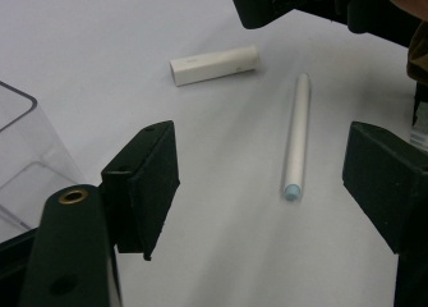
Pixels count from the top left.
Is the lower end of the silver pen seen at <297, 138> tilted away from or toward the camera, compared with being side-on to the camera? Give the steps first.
Ends: lower <291, 200>; upper <304, 73>
Axis, upper to lower (right, down, forward): [-0.26, 0.77, -0.58]
Result: toward
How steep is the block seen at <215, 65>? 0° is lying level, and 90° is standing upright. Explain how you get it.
Ends: left <171, 74>; right <258, 57>
Axis, right to left (right, down, forward): [-0.94, 0.27, -0.20]
Up: [0.02, -0.59, -0.81]
Result: 1°
